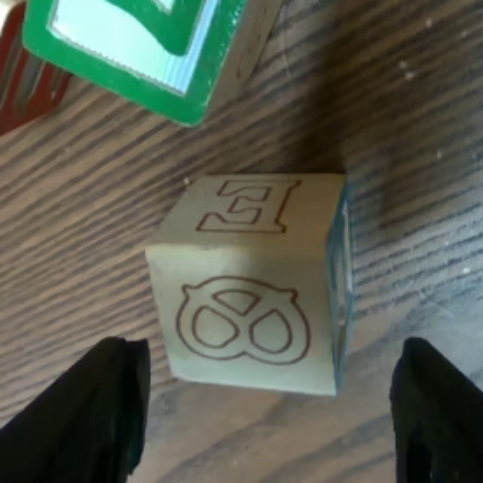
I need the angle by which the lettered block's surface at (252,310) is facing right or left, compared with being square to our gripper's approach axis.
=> 14° left
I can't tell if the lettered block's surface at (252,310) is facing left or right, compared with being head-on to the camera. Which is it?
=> Left
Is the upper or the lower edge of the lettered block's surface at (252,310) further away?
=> Lower
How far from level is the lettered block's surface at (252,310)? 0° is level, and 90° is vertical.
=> 3°
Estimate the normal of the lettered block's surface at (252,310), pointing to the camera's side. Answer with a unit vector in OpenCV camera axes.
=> [-0.26, 0.45, -0.85]
